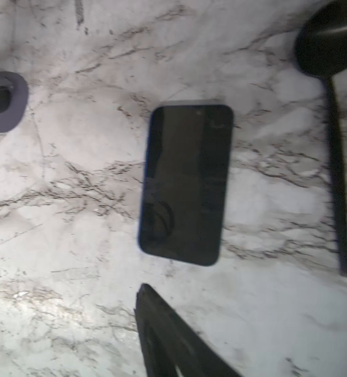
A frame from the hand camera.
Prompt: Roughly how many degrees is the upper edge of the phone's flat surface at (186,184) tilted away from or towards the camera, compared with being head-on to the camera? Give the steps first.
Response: Normal (right, down, forward): (0.21, -0.02, -0.98)
Result: 2 degrees away from the camera

